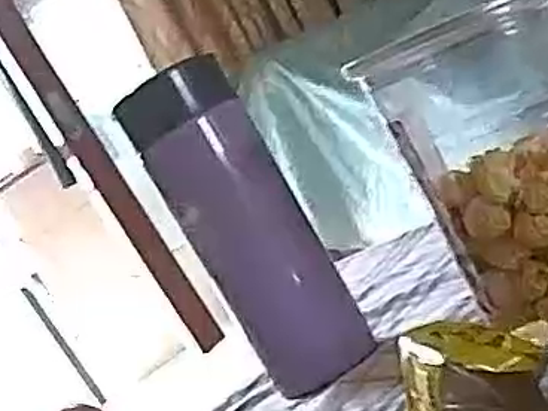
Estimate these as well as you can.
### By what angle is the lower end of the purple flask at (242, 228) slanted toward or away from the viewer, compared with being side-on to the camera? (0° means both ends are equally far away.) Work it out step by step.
Ends: lower (332, 385); upper (153, 74)
Axis, upper to lower (right, down, forward): (0.49, 0.87, 0.00)
Result: away by 1°

